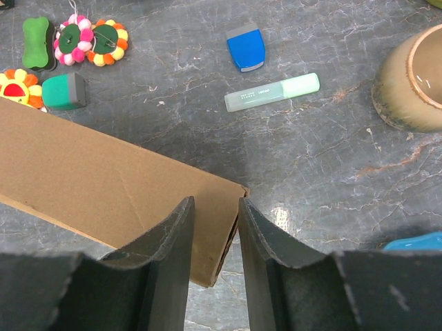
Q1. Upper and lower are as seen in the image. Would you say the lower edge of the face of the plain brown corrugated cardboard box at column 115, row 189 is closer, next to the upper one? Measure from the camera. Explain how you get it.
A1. Normal (right, down, forward): (0.01, -0.42, -0.91)
Result: yes

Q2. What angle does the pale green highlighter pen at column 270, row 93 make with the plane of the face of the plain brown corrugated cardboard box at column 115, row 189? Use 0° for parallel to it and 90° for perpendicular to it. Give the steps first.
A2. Ends: right column 319, row 81; left column 225, row 103
Axis, left to right (right, down, forward): (0.97, -0.20, -0.13)
Other normal: (0.01, -0.42, -0.91)
Result: 12°

